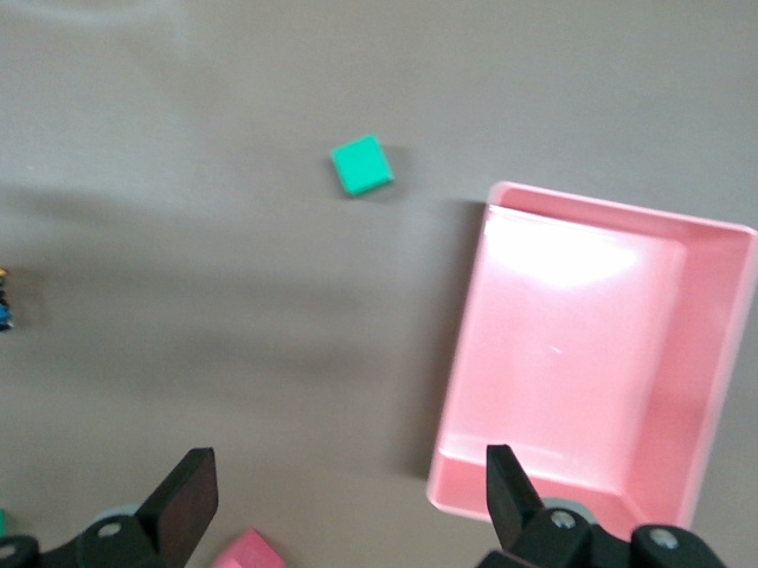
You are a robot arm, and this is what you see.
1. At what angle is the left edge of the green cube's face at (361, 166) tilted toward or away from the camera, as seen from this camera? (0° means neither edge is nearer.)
9 degrees away from the camera.
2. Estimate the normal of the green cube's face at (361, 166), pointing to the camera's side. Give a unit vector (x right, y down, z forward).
[-0.11, 0.10, -0.99]
